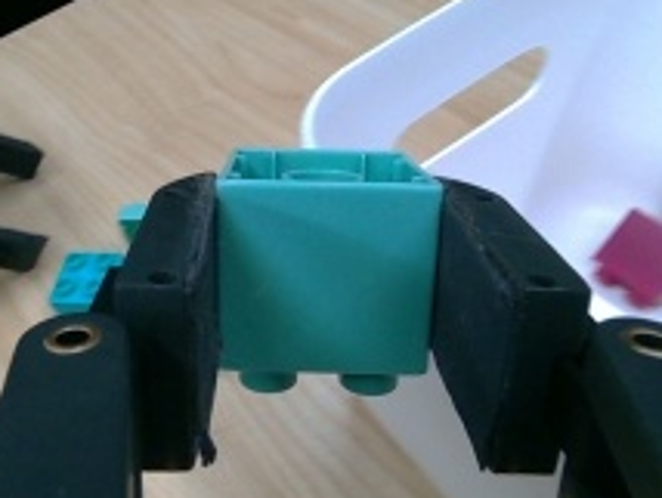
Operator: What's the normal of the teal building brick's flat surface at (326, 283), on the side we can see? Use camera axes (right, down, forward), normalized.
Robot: (0.04, 0.33, -0.94)
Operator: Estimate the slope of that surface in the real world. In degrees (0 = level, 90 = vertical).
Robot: 59°
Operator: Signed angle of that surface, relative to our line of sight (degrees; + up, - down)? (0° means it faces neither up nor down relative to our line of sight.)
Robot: -22
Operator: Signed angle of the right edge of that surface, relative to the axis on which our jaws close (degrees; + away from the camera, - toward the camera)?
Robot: -3
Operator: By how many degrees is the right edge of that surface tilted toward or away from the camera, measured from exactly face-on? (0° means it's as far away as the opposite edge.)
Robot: away by 2°
